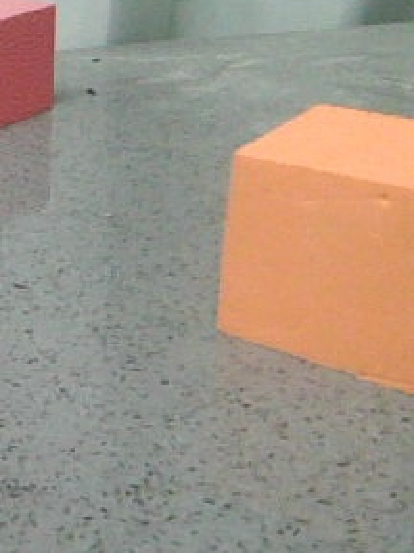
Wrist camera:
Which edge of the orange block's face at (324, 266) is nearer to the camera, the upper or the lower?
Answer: Upper
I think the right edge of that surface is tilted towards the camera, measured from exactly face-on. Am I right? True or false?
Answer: True
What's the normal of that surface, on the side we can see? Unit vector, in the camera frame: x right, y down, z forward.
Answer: [-0.47, 0.36, -0.81]
